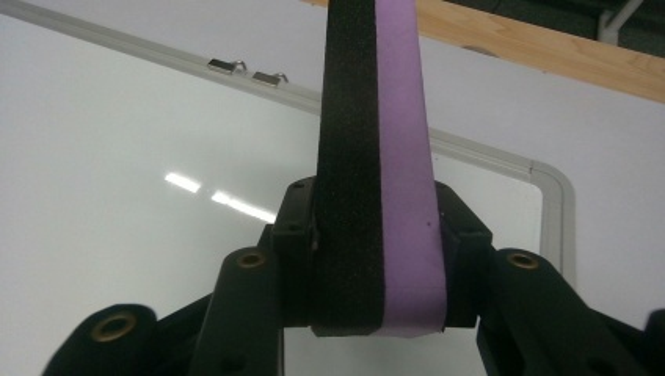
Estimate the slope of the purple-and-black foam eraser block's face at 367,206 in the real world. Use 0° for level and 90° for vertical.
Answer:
9 degrees
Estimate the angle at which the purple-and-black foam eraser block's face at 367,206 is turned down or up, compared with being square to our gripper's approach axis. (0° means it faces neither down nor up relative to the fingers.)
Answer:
up by 40 degrees
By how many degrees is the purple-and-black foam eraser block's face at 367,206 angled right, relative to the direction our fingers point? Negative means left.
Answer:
3
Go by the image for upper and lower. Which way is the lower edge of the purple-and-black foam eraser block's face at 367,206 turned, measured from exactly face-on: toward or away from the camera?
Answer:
toward the camera
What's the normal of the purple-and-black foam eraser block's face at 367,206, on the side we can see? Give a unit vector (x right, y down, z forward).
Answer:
(0.05, -0.38, -0.92)
